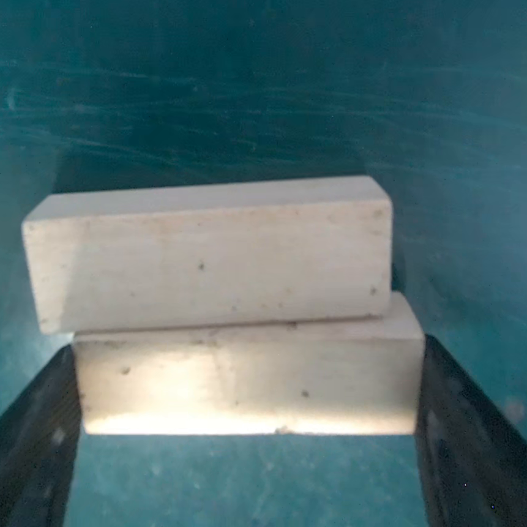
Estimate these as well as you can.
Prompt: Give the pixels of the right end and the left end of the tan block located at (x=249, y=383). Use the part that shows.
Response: (x=434, y=378) and (x=67, y=387)

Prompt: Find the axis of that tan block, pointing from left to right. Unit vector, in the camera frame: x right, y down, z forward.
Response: x=1.00, y=-0.04, z=0.02

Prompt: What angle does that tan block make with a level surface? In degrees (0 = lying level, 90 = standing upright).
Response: 2 deg

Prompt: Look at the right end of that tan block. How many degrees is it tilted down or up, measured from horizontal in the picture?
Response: up by 1 deg

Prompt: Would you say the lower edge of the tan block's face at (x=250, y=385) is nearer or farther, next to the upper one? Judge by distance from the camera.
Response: farther

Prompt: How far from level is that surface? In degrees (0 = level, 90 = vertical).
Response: 2 deg

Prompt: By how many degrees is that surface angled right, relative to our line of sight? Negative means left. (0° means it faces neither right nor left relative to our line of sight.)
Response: 0

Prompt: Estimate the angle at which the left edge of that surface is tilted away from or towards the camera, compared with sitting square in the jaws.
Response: away by 3 deg

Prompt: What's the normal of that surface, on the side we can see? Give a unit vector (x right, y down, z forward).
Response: x=0.03, y=0.47, z=-0.88

